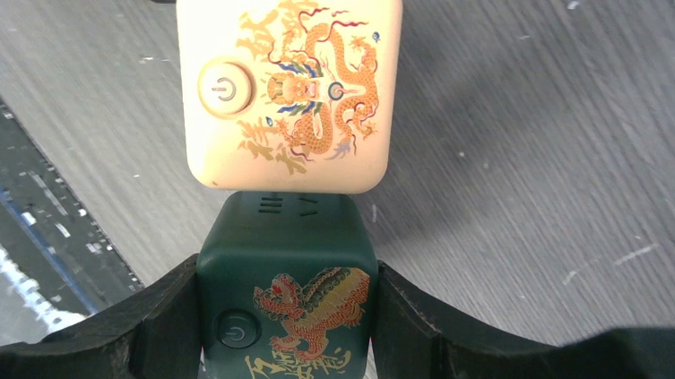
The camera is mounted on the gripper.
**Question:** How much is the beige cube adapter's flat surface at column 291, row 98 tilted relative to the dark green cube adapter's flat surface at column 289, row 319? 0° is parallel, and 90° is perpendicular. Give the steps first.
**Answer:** Normal (right, down, forward): x=0.07, y=0.26, z=-0.96
Other normal: x=0.06, y=0.28, z=-0.96
Result: 1 degree

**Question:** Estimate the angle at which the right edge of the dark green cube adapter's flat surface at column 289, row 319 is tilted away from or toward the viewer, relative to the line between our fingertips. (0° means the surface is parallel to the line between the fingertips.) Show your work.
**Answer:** Normal (right, down, forward): x=0.06, y=0.28, z=-0.96
Line between the fingertips: x=0.99, y=0.00, z=0.11
Result: Toward the viewer by 2 degrees

